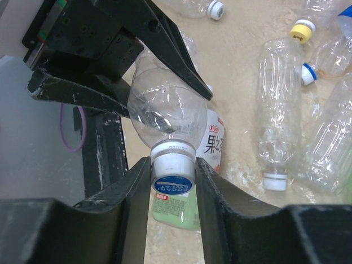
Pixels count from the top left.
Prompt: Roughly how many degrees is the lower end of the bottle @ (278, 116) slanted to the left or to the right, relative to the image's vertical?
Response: 4° left

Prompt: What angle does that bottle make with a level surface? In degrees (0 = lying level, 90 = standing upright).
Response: 14°

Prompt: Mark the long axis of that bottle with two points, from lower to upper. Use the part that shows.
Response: (273, 190) and (282, 38)

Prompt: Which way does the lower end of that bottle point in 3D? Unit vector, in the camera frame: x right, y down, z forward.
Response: x=-0.06, y=1.00, z=0.00

